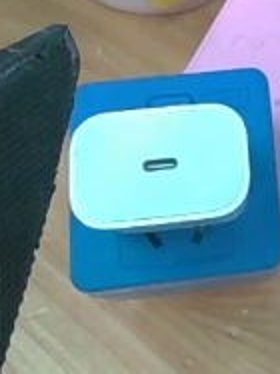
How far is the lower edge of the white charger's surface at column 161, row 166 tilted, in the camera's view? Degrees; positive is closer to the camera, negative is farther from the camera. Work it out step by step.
Normal (right, down, forward): [-0.13, -0.08, -0.99]
Result: 6
